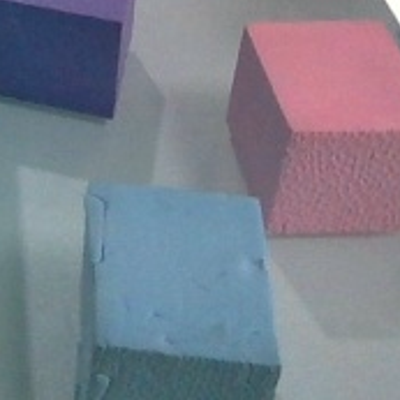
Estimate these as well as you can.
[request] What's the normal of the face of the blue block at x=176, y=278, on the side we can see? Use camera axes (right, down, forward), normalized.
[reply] (0.15, -0.64, -0.76)
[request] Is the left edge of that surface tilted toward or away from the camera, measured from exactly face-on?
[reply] Toward.
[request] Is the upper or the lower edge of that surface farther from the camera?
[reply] Upper.
